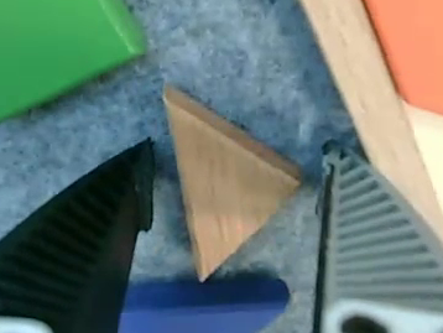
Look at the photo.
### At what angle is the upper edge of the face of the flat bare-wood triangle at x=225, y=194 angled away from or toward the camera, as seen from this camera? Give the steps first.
Normal (right, down, forward): x=0.19, y=0.56, z=-0.81
Result: 38 deg toward the camera

